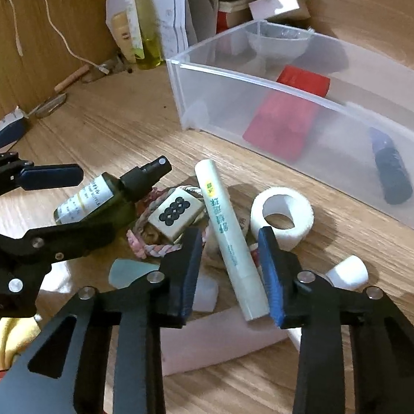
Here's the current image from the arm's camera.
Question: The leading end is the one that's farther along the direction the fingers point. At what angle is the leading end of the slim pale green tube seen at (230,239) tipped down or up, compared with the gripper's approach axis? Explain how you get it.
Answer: Ends: upper (203,160); lower (258,317)
Axis, lower to upper (right, down, forward): (-0.26, -0.85, 0.46)
Fingers: (0.09, -0.38, 0.92)
Result: 40 degrees up

